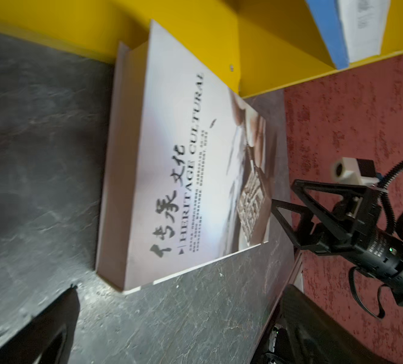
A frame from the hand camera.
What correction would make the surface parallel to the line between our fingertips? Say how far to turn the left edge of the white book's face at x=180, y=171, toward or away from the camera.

turn it 47 degrees away from the camera

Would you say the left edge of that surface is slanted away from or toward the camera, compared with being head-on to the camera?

toward

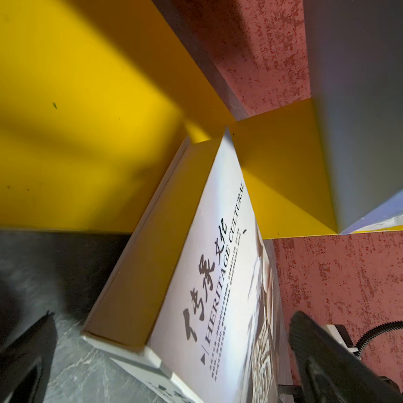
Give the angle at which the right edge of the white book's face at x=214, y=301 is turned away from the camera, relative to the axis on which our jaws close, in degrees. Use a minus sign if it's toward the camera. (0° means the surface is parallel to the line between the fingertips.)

57

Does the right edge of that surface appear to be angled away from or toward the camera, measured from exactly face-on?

away

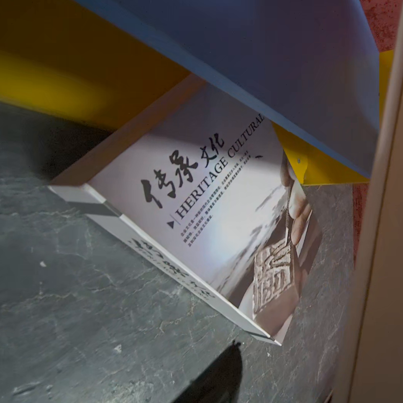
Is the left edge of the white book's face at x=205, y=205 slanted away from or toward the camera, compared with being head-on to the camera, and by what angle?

40 degrees toward

